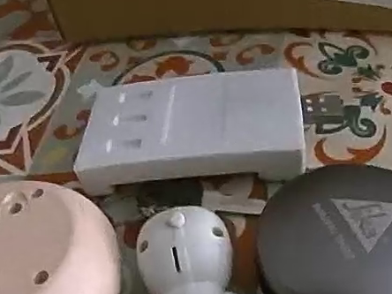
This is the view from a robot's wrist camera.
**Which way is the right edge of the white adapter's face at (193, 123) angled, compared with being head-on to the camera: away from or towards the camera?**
towards the camera

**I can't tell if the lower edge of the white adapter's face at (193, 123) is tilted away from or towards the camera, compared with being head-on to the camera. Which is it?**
towards the camera

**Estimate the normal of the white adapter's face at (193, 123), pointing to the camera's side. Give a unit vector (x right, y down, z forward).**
[-0.17, -0.74, -0.66]

